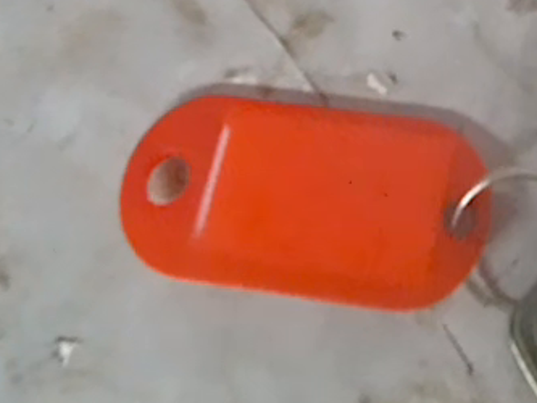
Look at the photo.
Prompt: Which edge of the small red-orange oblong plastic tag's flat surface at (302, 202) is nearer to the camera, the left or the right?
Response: right

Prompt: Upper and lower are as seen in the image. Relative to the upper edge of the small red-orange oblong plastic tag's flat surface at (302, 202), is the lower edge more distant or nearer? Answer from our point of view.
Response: nearer

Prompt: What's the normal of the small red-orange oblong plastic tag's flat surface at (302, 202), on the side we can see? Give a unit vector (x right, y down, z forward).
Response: [-0.45, -0.18, -0.87]

